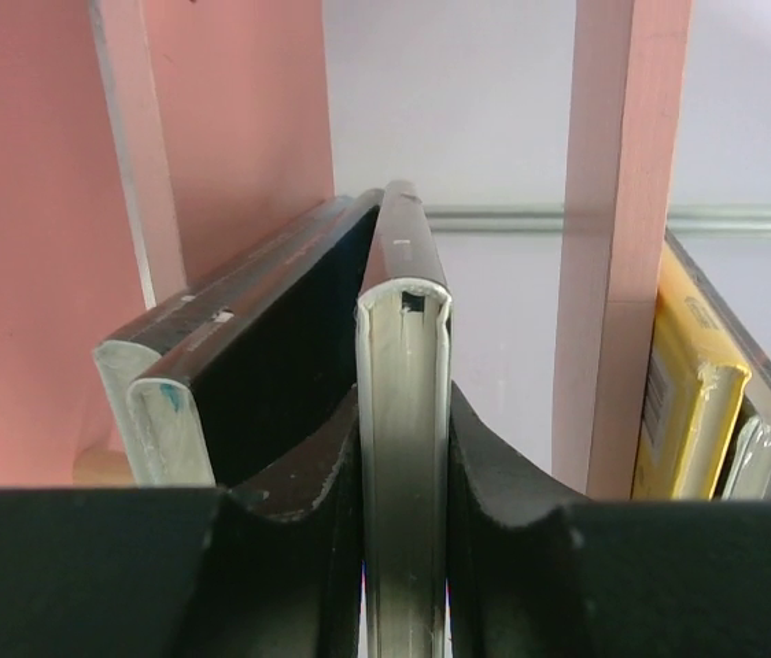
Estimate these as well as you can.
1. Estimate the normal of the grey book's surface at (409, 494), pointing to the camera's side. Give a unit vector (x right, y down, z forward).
[-0.02, 0.23, -0.97]
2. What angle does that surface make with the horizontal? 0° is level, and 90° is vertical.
77 degrees.
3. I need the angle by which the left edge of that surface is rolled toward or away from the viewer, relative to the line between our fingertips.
Toward the viewer by 1 degree.
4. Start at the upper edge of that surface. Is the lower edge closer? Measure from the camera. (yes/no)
No.
